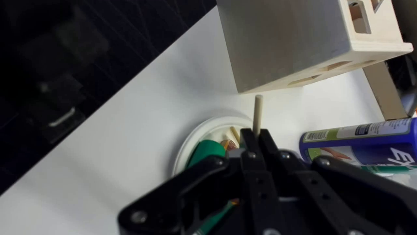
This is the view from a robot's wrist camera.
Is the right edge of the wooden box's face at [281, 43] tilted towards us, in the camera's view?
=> Yes.
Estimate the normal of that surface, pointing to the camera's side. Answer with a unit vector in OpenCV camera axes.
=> (-0.82, 0.16, -0.55)
